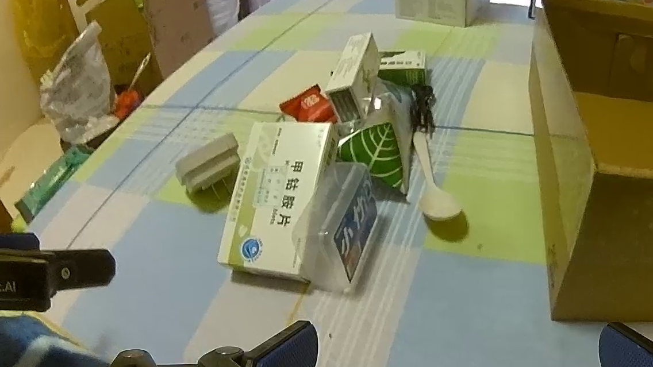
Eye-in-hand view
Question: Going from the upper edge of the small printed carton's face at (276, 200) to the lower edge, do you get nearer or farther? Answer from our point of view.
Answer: Nearer

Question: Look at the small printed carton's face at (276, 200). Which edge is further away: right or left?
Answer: Left

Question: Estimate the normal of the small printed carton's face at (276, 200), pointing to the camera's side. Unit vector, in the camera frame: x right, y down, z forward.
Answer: [-0.31, -0.39, -0.87]

